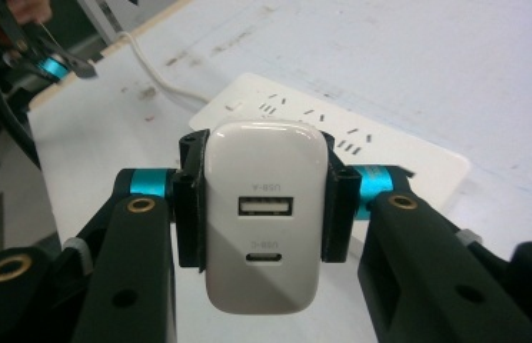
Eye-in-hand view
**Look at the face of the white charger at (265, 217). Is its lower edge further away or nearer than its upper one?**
further away

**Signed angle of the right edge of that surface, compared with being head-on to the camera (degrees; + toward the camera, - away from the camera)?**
-5

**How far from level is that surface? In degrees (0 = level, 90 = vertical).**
48°

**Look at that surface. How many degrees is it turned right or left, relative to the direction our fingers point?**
2° left

